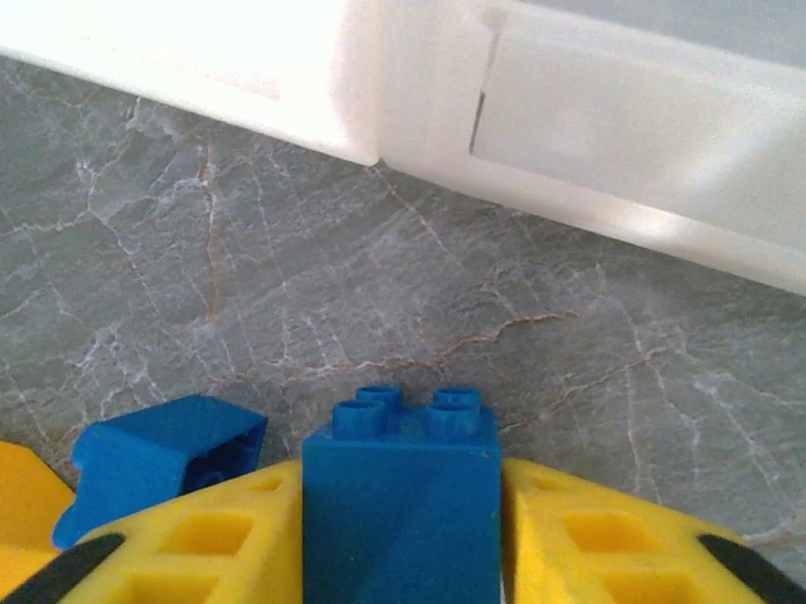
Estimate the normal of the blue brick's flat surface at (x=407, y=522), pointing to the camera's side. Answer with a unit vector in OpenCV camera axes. x=-0.10, y=0.00, z=-1.00
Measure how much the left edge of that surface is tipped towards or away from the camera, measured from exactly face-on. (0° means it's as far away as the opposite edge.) Away from the camera by 6°
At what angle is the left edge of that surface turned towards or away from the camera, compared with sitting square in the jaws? Away from the camera by 5°
